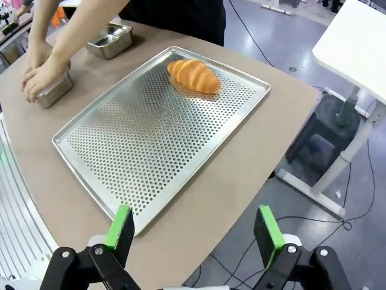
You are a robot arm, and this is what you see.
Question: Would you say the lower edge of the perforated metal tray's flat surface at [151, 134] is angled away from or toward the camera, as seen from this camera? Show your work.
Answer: Normal (right, down, forward): [-0.09, -0.56, -0.82]
Result: Toward

